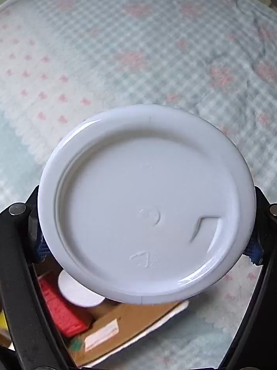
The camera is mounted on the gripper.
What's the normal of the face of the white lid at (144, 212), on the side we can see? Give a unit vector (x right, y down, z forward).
(-0.03, 0.03, -1.00)
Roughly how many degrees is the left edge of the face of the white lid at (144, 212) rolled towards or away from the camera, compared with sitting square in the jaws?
0°
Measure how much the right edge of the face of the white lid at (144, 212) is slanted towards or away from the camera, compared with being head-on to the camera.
towards the camera by 1°
